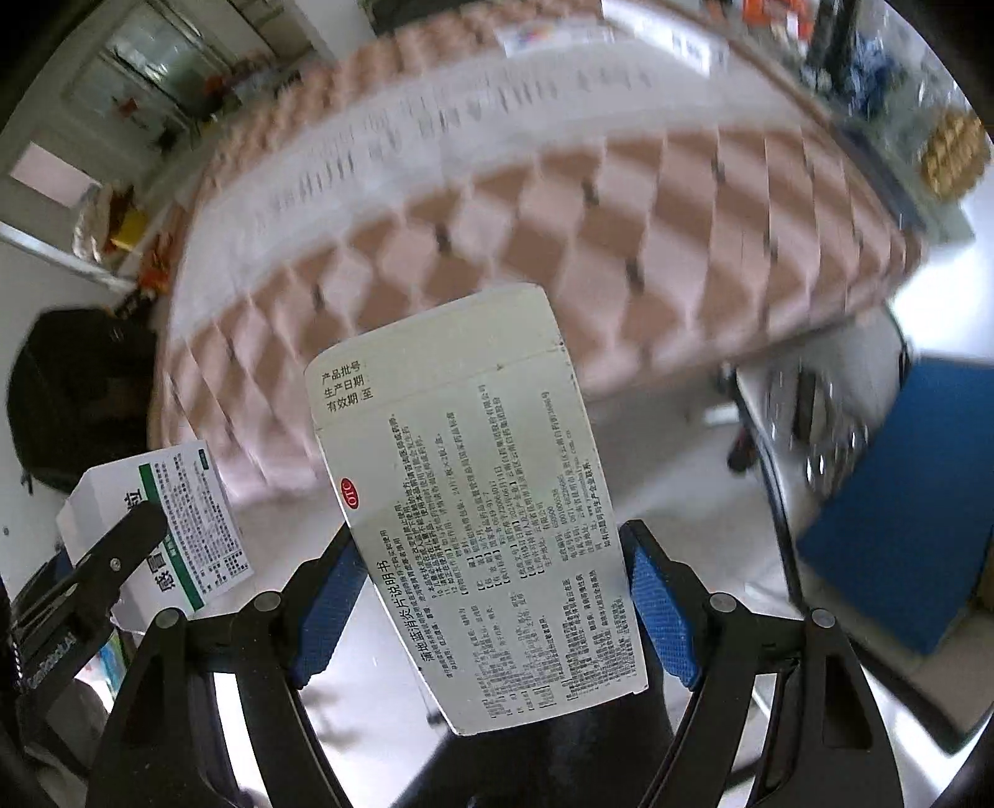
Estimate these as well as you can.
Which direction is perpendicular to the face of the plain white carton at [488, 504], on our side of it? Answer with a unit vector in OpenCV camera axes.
(0.02, 0.02, -1.00)
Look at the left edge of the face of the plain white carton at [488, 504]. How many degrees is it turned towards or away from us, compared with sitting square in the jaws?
towards by 1°
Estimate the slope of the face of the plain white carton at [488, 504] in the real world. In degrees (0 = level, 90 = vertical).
19°
